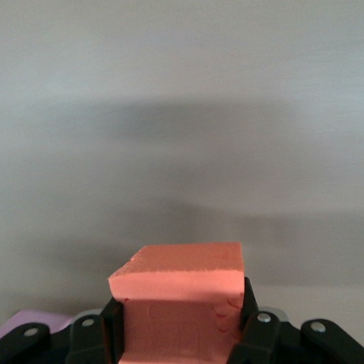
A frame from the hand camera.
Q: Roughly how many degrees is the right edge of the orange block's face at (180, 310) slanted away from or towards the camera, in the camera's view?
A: towards by 5 degrees
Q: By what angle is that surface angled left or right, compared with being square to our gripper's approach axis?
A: left by 1 degree
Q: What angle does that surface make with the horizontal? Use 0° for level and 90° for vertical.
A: 14 degrees
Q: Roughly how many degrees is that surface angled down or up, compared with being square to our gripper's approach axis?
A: 0 degrees
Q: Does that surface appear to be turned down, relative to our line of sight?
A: yes
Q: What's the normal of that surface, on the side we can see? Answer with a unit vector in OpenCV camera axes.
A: [-0.08, 0.12, -0.99]
